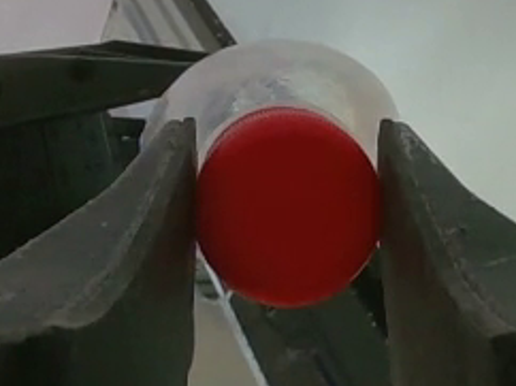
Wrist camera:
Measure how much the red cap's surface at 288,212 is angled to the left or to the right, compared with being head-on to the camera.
2 degrees to the right
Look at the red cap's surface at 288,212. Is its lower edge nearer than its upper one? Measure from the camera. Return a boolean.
False
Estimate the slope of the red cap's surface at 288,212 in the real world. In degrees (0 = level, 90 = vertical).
59 degrees
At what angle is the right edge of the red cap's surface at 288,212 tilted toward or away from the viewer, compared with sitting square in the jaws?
3 degrees away from the viewer
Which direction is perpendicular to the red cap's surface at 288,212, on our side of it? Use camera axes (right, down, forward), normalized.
(0.00, 0.16, -0.99)
